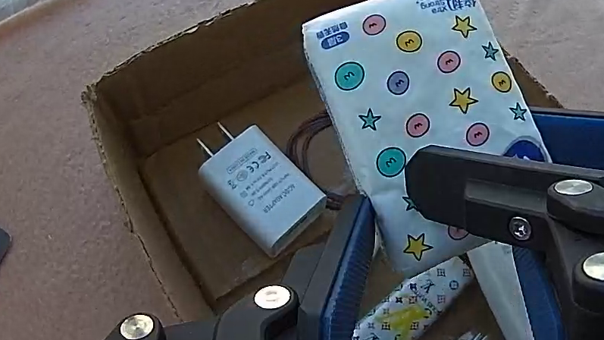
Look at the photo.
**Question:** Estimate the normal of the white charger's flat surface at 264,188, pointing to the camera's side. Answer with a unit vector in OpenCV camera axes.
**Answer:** x=0.05, y=-0.41, z=-0.91

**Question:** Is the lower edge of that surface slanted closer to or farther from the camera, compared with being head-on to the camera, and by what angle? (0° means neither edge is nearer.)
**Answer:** closer by 22 deg

